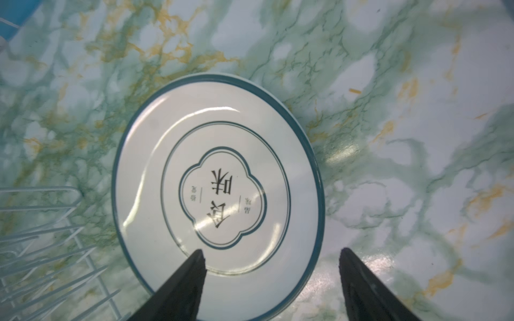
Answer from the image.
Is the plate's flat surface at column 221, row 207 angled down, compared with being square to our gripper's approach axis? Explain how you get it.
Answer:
Normal (right, down, forward): x=-0.32, y=0.05, z=-0.95
Fingers: x=0.06, y=-0.47, z=0.88
Result: no
